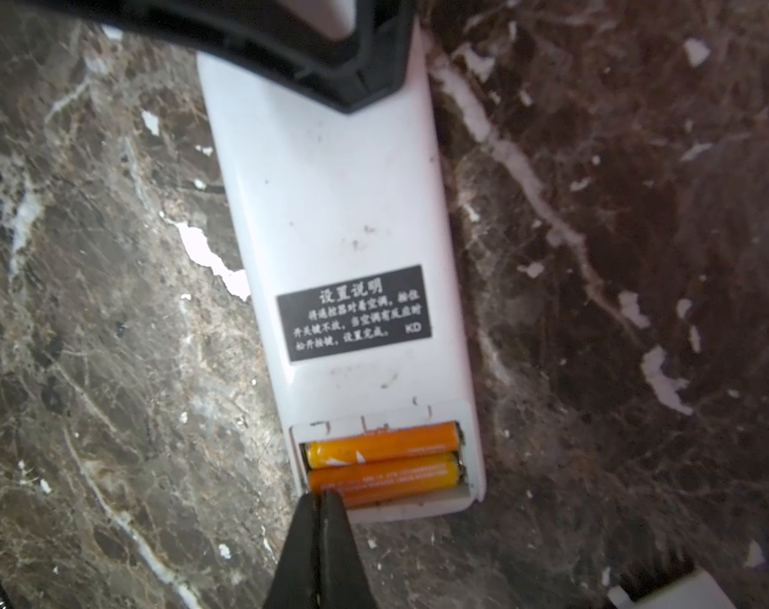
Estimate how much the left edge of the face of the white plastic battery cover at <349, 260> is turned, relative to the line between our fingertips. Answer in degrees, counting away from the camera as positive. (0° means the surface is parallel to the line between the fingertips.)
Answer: 8
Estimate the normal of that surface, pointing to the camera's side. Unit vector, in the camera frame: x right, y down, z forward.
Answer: x=0.07, y=0.13, z=-0.99
